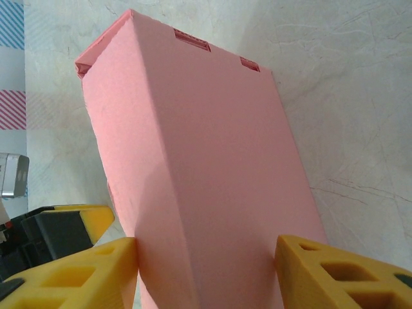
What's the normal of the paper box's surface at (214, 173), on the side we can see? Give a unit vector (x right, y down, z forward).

[0.70, -0.28, -0.66]

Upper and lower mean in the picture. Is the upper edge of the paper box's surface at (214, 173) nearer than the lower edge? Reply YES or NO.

NO

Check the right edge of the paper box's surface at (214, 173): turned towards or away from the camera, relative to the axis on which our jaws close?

away from the camera

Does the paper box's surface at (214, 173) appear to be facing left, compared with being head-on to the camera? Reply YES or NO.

NO

